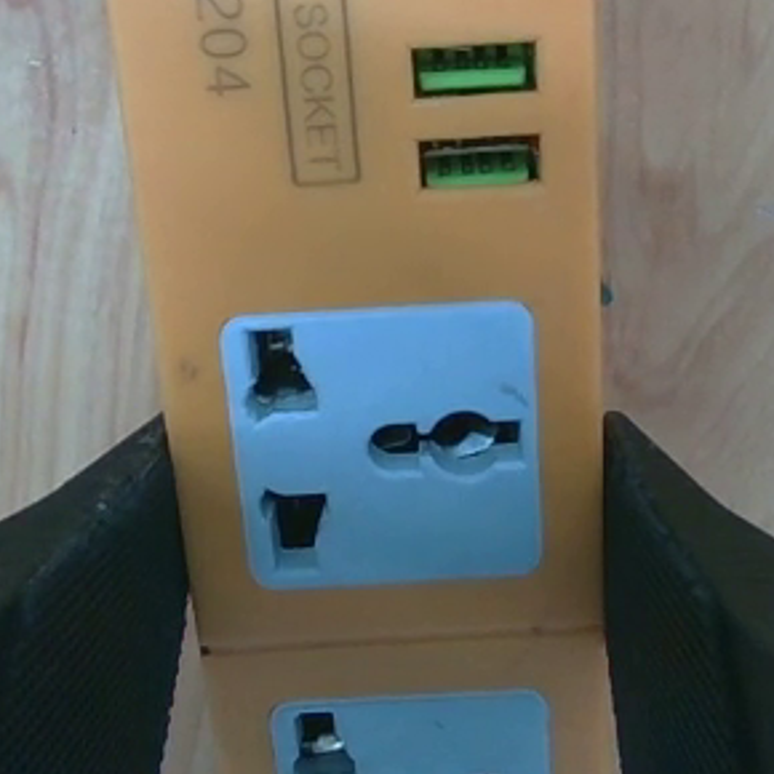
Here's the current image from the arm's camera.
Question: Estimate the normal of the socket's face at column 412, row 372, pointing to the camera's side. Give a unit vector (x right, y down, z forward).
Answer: x=-0.03, y=0.38, z=-0.92

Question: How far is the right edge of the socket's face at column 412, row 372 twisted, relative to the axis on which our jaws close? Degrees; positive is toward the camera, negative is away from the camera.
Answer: -1

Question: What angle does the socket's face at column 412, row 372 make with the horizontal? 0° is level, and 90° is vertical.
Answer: 0 degrees

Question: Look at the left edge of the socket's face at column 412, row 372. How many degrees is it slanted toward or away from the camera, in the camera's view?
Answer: 0 degrees

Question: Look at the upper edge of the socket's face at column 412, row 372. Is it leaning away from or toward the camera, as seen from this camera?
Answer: Toward

